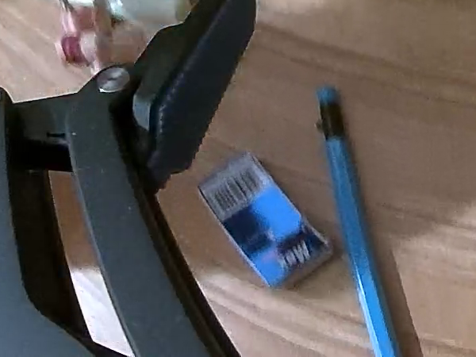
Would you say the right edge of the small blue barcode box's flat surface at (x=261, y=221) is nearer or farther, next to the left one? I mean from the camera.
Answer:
nearer
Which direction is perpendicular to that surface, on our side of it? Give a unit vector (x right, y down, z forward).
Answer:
(-0.38, -0.21, -0.90)
